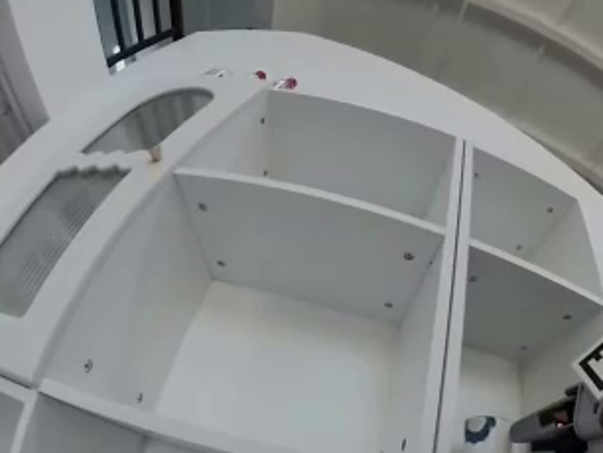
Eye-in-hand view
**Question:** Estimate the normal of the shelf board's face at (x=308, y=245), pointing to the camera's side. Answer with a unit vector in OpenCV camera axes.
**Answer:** (-0.34, 0.62, -0.71)

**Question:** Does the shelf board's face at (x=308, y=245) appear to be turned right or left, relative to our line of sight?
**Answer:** Left.

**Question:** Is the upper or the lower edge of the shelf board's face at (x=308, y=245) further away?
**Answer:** Lower.

